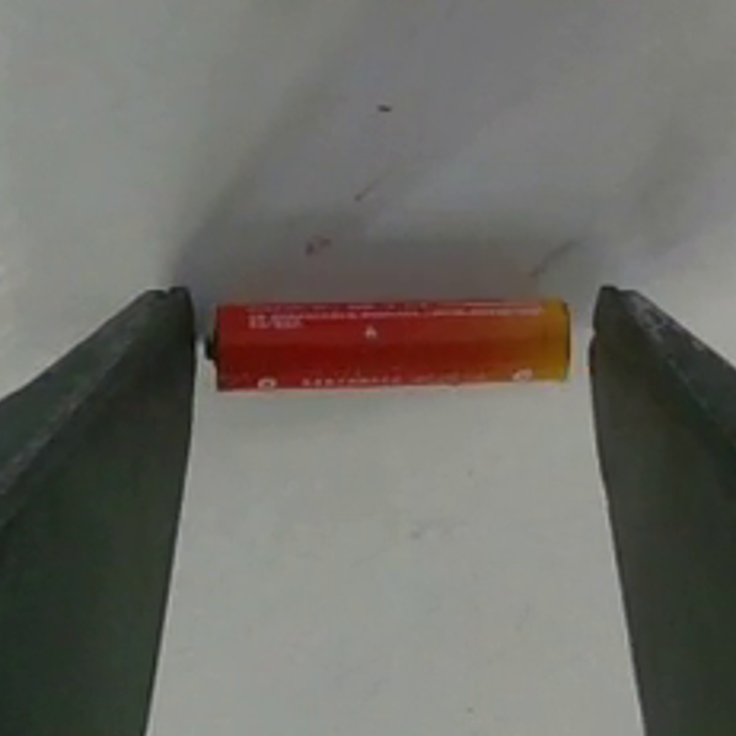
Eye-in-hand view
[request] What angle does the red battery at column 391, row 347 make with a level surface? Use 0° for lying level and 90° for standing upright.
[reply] 0 degrees
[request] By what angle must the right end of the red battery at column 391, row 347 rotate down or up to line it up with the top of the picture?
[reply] turn it 3 degrees down
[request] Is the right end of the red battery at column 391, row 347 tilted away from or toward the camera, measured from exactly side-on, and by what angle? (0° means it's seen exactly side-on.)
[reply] 8 degrees away
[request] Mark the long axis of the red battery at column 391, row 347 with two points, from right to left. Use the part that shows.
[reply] column 570, row 339 and column 211, row 354
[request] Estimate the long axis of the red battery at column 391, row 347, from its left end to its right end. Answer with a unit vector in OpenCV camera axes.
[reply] [0.99, -0.04, 0.11]
